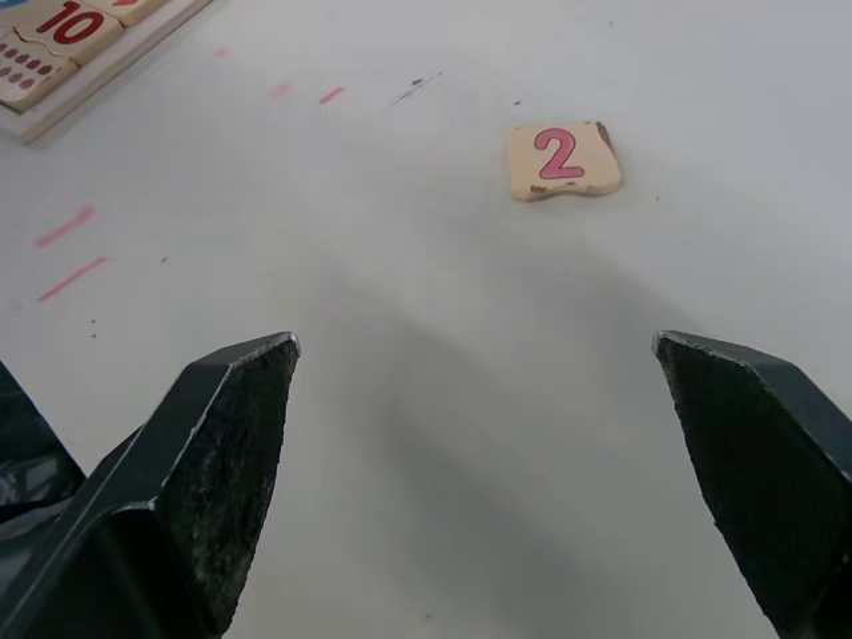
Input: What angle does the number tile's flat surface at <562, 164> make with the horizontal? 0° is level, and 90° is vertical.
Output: 1°
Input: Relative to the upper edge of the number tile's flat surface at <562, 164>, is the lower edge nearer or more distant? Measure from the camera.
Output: nearer
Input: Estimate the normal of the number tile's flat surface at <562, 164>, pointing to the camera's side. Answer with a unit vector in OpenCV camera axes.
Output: [-0.09, -0.47, -0.88]
